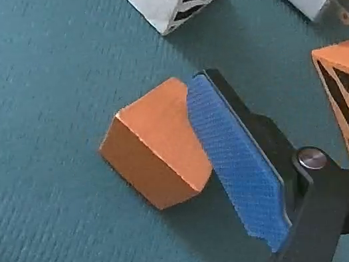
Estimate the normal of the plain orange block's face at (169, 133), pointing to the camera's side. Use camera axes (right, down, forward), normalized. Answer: x=0.40, y=-0.45, z=-0.80
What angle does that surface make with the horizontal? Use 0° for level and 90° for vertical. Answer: 12°
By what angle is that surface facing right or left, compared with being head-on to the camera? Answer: Right by 26°
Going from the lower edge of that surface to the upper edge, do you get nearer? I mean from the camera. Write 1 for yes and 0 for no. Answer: 0
